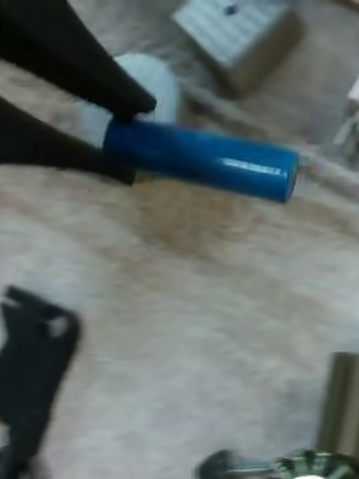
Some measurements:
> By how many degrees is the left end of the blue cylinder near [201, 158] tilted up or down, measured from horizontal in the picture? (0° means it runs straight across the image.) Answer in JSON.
{"direction": "up", "degrees": 13}
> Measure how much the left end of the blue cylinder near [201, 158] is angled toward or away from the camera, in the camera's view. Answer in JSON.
{"direction": "away", "degrees": 17}
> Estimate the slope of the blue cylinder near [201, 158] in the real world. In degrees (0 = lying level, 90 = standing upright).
6°
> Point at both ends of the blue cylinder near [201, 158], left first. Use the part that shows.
[105, 136] and [295, 180]
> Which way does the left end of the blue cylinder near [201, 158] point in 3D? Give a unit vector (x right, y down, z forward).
x=-0.93, y=-0.23, z=0.29
